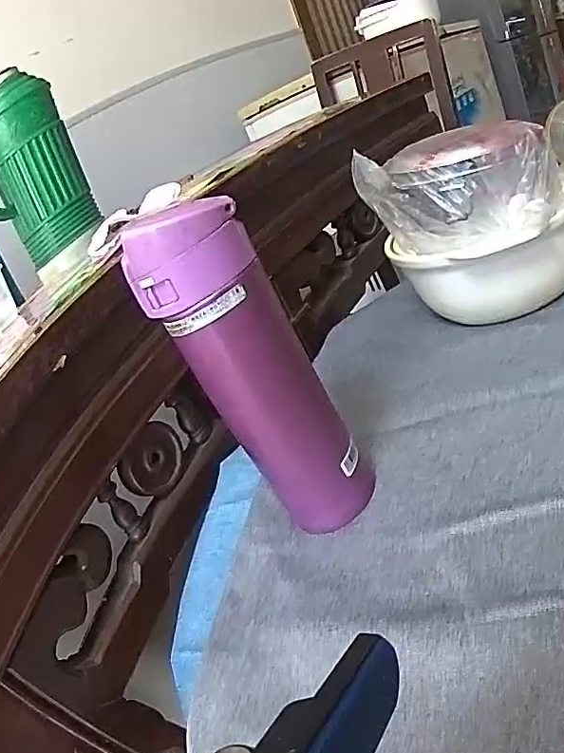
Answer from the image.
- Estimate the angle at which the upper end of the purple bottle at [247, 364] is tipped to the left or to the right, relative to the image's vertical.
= 31 deg to the left
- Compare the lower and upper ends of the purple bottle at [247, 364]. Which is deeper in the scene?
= The lower end
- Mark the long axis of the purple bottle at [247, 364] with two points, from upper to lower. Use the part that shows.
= [160, 200] and [350, 521]
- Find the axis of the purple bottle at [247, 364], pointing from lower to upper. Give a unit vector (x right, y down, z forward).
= [-0.48, -0.76, -0.44]
